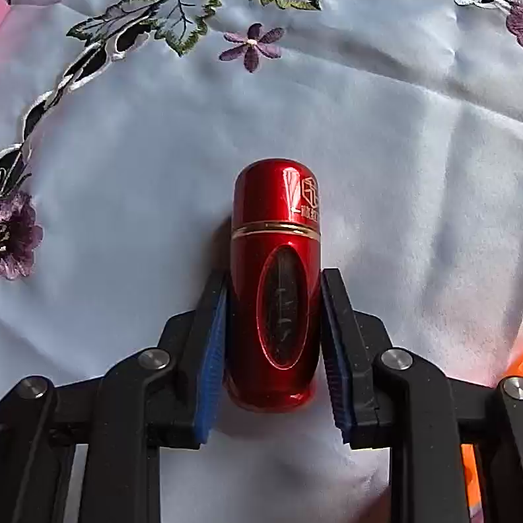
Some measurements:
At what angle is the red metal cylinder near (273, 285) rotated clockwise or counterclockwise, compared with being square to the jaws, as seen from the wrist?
3° clockwise
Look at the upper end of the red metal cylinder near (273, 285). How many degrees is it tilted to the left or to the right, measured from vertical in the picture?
3° to the right
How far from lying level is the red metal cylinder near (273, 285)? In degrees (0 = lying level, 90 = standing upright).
4°
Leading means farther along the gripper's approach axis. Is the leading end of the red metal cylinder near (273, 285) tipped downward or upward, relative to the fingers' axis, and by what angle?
53° upward
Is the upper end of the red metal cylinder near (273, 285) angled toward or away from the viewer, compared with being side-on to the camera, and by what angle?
7° away from the viewer
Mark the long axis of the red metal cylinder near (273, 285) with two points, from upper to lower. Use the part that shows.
(279, 158) and (267, 411)
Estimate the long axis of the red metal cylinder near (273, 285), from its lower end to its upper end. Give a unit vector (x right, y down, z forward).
(0.05, -0.98, 0.17)
